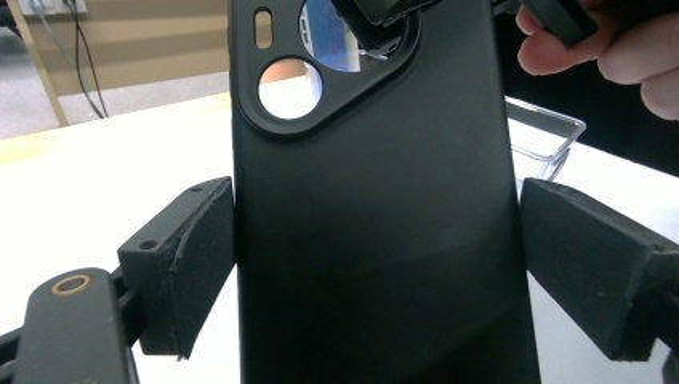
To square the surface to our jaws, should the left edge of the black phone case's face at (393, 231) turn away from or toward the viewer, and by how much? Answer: turn it toward the viewer by 1 degree
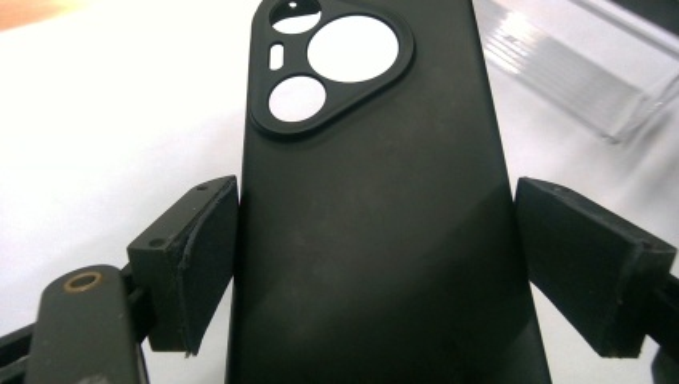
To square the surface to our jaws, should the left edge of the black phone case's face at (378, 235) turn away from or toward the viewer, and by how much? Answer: turn it toward the viewer by 3 degrees
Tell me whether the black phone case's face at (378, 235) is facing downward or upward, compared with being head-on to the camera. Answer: up
